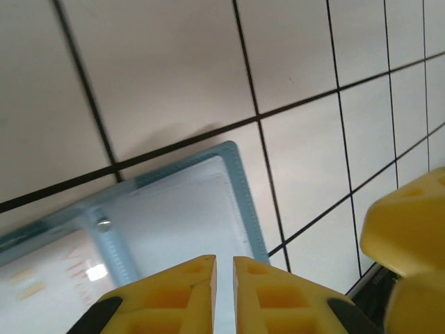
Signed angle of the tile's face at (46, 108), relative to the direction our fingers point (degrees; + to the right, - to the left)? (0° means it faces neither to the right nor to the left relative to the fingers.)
38

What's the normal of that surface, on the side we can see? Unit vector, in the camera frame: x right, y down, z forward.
(0.59, 0.08, -0.81)

